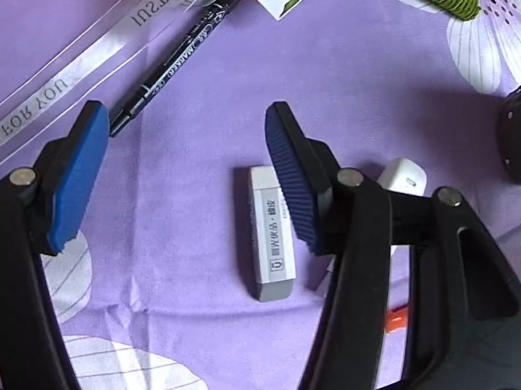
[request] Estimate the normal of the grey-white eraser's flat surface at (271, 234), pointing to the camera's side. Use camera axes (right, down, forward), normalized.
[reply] x=0.25, y=-0.13, z=-0.96
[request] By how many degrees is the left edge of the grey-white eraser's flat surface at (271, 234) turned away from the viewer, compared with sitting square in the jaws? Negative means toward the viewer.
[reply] -3
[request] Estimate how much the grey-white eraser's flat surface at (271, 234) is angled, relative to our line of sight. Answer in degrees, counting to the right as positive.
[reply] 16
